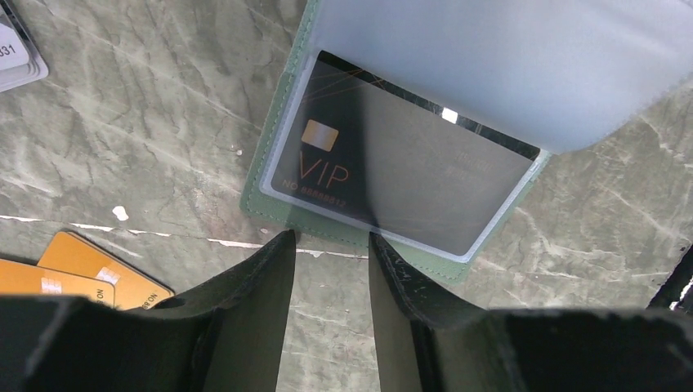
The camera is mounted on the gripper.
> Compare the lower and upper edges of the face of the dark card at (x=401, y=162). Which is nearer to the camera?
upper
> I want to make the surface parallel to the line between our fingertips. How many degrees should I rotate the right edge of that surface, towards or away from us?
turn it away from us by 1°
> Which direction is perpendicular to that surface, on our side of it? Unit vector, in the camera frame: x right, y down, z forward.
x=-0.03, y=0.51, z=-0.86
